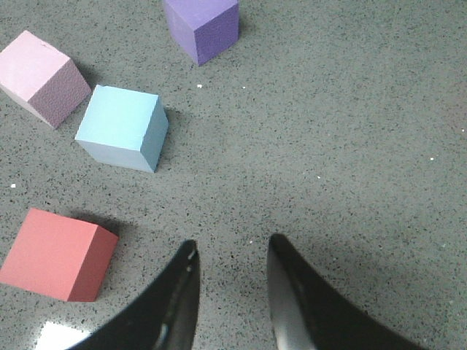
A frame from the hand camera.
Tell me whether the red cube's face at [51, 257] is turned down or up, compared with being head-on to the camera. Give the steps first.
Normal (right, down, forward): (0.00, -0.33, -0.94)
Result: Up
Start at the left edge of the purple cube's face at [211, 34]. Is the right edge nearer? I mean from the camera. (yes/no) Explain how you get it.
Normal (right, down, forward): (0.63, 0.73, -0.26)
Result: No
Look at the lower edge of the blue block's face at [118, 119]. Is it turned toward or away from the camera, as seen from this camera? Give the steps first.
Normal (right, down, forward): (0.01, -0.32, -0.95)
Result: Toward the camera
